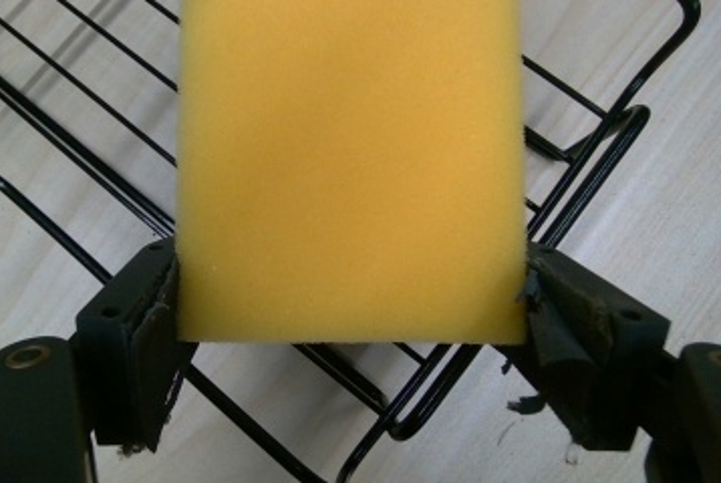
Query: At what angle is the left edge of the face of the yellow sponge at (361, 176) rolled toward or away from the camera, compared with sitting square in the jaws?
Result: 1 degree away from the camera.
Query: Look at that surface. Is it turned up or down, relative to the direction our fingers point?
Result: Up.
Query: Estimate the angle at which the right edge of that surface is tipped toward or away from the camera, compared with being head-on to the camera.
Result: 6 degrees away from the camera.
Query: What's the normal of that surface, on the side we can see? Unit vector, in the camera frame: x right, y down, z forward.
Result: [0.10, -0.03, -0.99]
